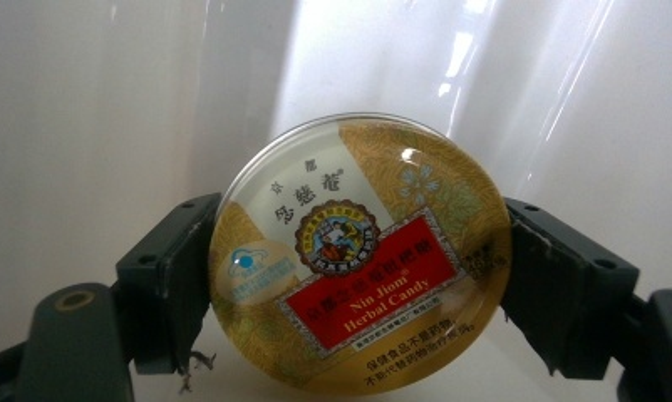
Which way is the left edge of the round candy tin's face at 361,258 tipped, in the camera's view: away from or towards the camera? towards the camera
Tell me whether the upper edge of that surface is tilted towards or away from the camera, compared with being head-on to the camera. towards the camera
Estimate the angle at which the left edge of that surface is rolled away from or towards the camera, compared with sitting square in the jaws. towards the camera by 3 degrees
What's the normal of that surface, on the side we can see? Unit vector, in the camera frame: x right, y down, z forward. (0.10, 0.25, -0.96)
